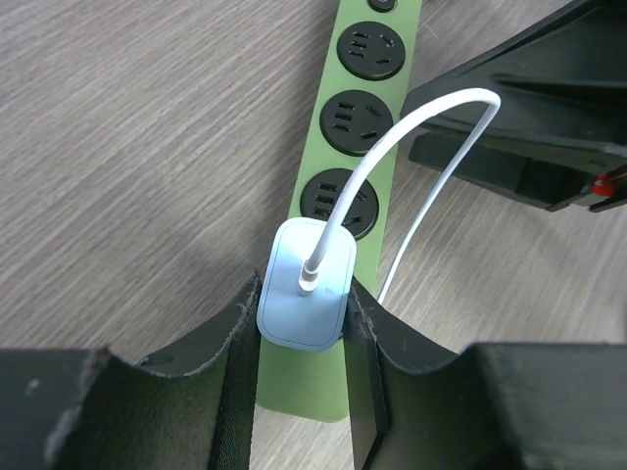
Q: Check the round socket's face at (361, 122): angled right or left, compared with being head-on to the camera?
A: right
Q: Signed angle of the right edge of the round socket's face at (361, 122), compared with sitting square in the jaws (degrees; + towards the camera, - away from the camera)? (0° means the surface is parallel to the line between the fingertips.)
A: -7
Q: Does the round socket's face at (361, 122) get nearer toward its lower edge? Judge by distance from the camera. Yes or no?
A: yes
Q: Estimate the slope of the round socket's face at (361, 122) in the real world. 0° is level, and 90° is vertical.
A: 13 degrees
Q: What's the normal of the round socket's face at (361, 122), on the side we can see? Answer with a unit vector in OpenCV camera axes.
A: x=0.13, y=-0.27, z=-0.95
